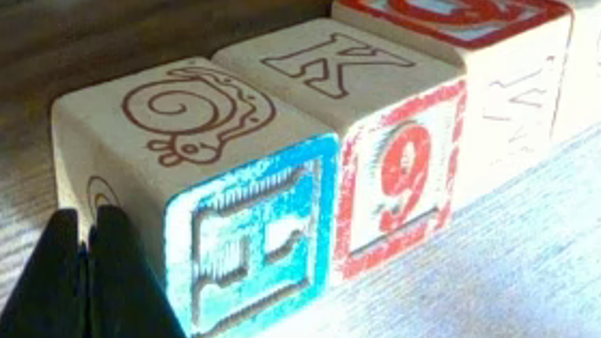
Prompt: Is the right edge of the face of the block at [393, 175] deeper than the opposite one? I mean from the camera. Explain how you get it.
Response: Normal (right, down, forward): x=0.70, y=0.39, z=-0.60
Result: yes

